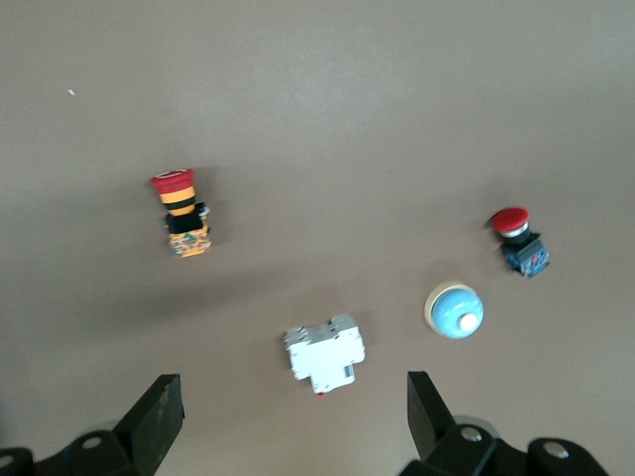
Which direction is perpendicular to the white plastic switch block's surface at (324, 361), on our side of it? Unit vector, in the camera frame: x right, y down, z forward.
(0.19, 0.24, -0.95)
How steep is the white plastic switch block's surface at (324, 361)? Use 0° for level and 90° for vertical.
1 degree
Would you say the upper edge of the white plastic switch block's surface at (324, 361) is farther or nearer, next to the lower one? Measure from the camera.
nearer
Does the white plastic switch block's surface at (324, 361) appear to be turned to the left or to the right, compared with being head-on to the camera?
right
